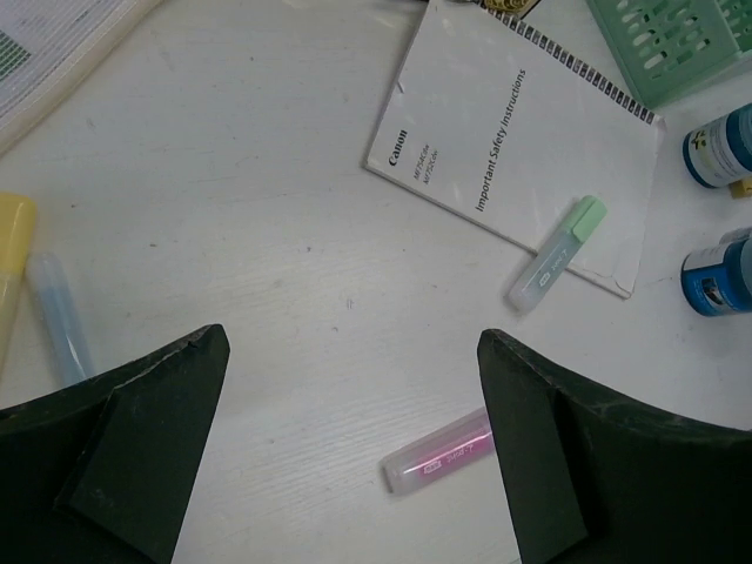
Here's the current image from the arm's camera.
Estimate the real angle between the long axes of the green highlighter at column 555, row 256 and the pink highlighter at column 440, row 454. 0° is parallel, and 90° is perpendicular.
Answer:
28 deg
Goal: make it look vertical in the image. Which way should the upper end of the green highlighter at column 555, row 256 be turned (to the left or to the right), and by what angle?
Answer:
turn it to the left by 37 deg
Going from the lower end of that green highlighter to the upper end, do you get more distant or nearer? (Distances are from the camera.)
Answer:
more distant
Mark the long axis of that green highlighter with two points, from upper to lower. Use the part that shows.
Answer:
column 599, row 199 and column 515, row 308
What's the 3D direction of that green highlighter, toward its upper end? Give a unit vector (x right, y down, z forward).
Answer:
[0.64, -0.71, 0.28]
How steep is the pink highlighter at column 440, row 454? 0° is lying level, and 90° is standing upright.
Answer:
4 deg
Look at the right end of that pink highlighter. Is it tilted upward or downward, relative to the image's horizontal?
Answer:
upward
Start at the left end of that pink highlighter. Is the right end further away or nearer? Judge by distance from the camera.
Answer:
further away
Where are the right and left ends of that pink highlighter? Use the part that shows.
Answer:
column 495, row 427 and column 385, row 481
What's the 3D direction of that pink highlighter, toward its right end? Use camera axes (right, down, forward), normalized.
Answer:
[0.89, -0.30, 0.33]
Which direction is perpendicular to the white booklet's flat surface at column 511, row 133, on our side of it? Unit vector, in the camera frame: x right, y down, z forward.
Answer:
[0.35, -0.10, -0.93]
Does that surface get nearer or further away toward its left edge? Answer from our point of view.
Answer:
nearer
